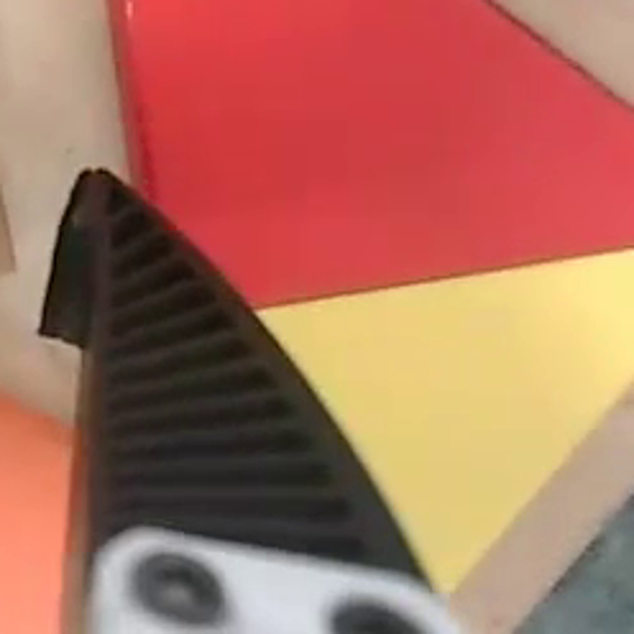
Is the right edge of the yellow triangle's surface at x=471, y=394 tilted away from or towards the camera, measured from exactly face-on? Away
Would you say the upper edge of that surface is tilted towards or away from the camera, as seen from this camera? Towards
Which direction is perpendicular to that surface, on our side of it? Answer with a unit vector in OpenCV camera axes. x=0.35, y=0.36, z=-0.87
